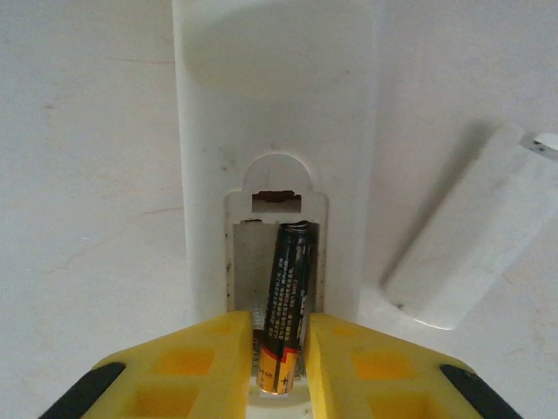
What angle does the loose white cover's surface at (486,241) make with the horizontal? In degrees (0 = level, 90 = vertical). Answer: 7°.
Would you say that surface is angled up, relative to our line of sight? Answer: No.
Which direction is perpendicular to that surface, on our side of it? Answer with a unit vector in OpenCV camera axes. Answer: x=-0.23, y=0.34, z=-0.91
